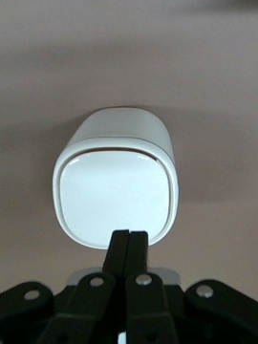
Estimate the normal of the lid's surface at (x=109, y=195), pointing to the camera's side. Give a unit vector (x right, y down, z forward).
[-0.04, 0.47, -0.88]
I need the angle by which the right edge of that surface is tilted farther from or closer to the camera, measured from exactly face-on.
6 degrees closer to the camera
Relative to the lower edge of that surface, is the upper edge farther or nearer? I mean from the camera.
Nearer
